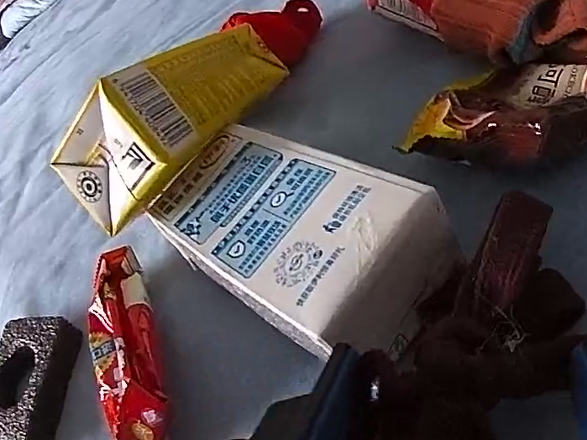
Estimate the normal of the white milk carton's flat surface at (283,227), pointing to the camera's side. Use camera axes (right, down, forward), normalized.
(-0.49, -0.62, -0.62)
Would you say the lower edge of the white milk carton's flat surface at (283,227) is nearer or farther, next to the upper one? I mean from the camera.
nearer
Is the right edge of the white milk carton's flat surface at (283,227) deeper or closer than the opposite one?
closer
